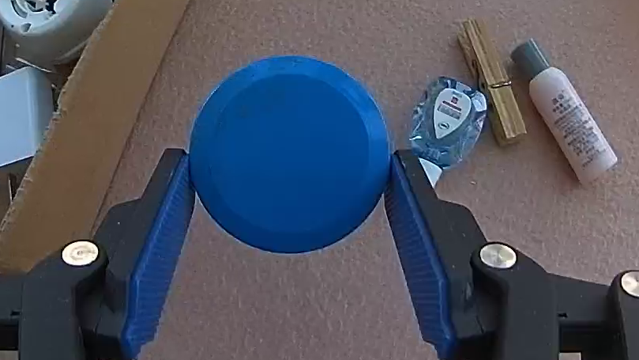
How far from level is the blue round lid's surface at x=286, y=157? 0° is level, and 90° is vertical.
21 deg
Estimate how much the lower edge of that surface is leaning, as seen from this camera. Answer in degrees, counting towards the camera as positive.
-5
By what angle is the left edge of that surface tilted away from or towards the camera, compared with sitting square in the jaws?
away by 1 deg
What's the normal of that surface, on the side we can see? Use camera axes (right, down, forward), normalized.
[0.06, 0.13, -0.99]
